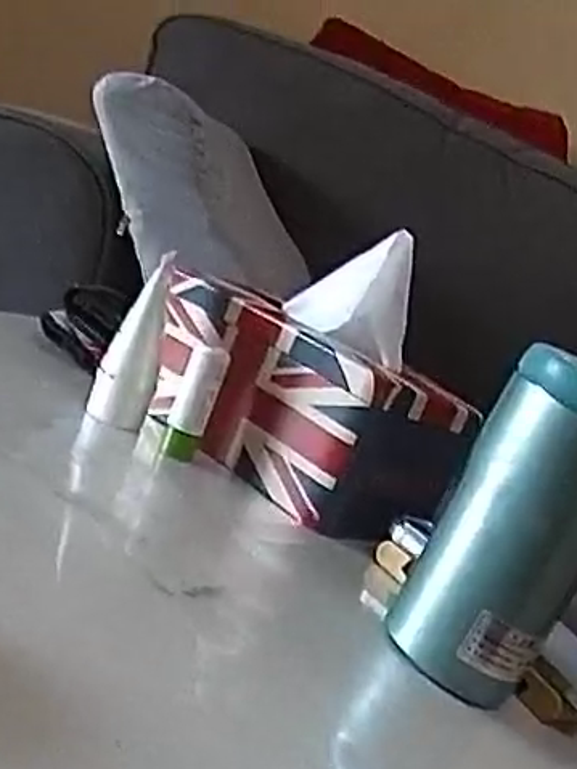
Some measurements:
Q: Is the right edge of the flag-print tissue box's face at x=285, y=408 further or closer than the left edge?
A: Closer
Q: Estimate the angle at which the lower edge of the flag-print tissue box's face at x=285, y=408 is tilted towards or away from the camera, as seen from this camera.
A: 7 degrees towards
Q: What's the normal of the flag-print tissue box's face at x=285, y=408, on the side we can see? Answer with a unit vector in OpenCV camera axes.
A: x=-0.61, y=-0.11, z=-0.79
